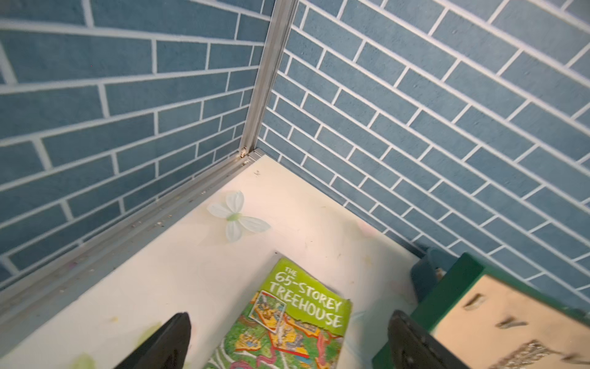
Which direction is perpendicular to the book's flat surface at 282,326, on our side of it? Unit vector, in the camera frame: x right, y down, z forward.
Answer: [0.41, -0.74, -0.53]
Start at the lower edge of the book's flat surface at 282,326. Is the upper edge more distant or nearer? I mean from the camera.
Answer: More distant
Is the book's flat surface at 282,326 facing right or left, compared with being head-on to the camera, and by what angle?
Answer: 23 degrees right
